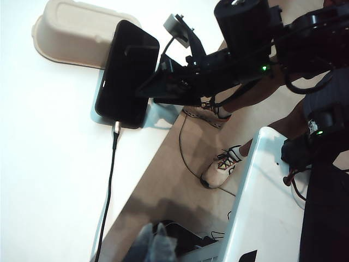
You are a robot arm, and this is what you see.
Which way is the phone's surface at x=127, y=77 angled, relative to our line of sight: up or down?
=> Up
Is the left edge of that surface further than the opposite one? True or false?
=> False
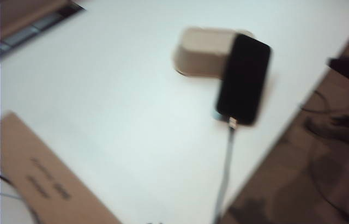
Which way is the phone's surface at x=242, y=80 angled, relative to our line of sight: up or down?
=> Up
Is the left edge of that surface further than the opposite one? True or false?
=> False
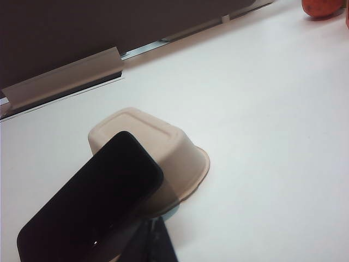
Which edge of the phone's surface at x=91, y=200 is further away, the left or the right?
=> Left
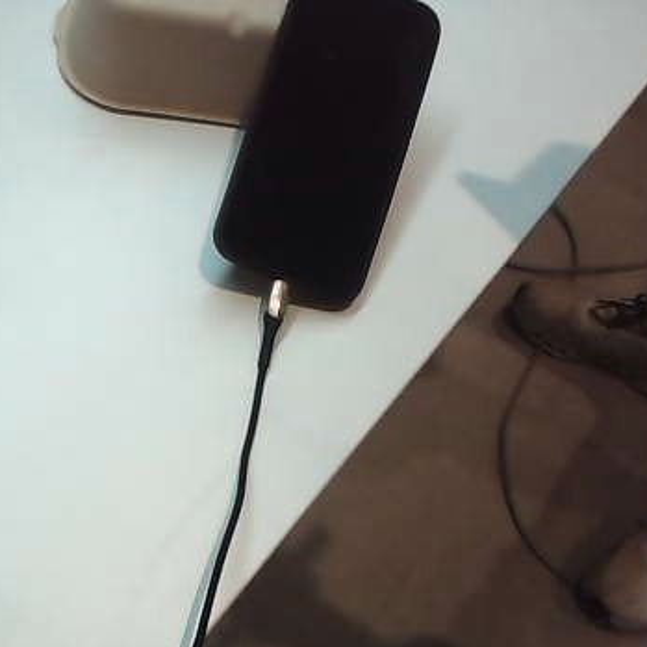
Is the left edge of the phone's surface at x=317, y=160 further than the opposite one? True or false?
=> False
